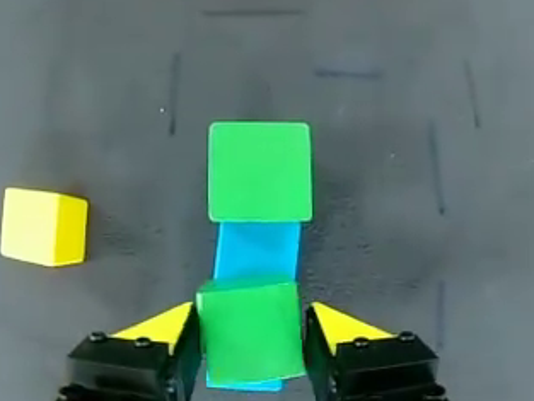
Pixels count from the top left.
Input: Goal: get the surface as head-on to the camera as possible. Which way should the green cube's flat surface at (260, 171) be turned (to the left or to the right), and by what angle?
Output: turn it left by 2°
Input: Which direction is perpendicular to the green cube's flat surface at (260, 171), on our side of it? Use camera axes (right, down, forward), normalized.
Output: [0.05, -0.06, -1.00]
